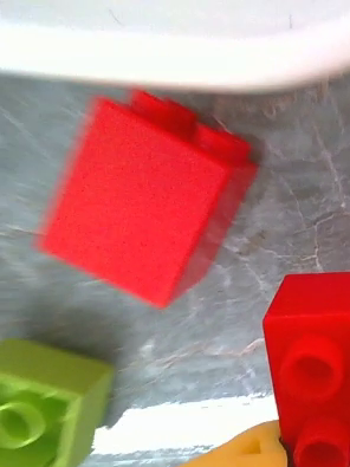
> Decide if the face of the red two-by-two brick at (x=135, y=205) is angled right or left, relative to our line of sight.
Left
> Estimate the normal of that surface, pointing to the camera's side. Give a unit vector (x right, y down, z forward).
[-0.37, 0.16, -0.91]
